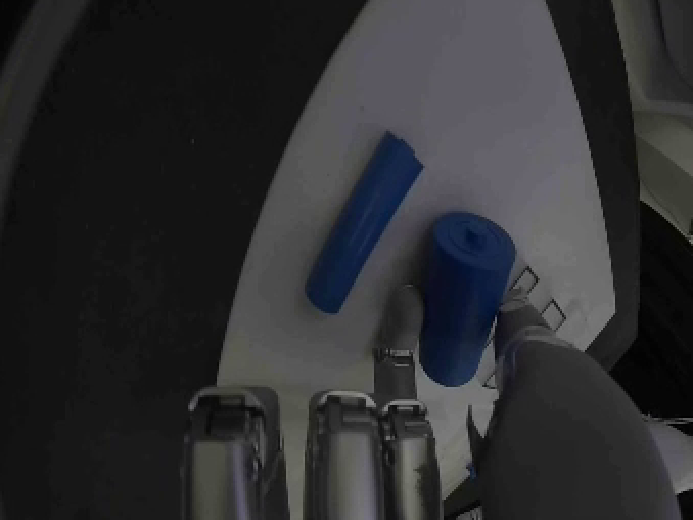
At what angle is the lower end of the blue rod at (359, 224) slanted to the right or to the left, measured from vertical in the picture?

Left by 29 degrees

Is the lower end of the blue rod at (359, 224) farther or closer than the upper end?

Farther

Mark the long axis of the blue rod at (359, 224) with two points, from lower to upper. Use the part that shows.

(316, 308) and (407, 144)

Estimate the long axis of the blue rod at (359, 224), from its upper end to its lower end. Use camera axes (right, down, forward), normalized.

x=-0.53, y=0.81, z=0.26

